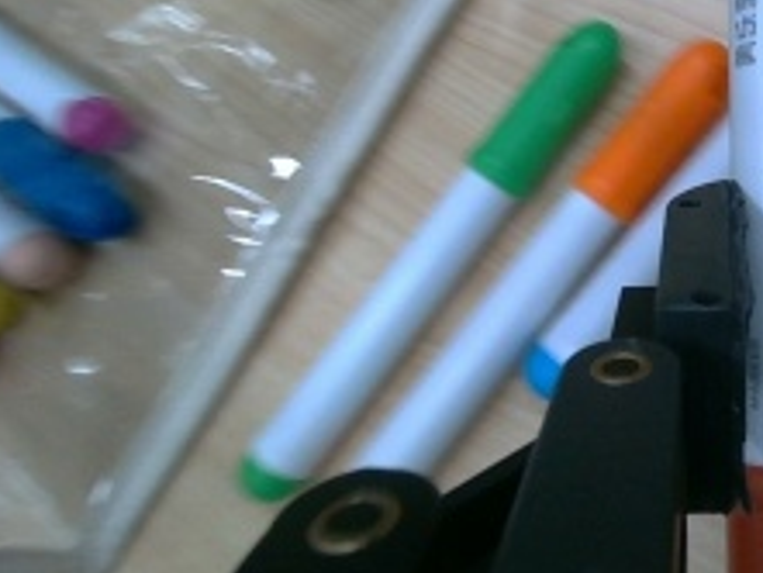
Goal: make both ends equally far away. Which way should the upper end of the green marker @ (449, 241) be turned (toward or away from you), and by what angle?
Turn it 11 degrees away from me.

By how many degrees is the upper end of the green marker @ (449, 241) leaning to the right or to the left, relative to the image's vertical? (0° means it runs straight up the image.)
37 degrees right.

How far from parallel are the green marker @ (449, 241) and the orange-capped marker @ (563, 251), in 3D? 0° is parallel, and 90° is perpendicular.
3 degrees.

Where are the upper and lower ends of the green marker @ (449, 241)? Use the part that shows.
(611, 27) and (257, 497)

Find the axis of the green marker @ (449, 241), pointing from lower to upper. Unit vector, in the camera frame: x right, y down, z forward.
(0.55, -0.80, -0.25)

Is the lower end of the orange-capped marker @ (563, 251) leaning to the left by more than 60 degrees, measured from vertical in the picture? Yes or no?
No.

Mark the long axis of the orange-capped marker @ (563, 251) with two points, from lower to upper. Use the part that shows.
(379, 480) and (725, 50)

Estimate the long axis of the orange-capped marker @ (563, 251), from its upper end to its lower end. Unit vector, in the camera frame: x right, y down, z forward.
(-0.57, 0.77, 0.28)

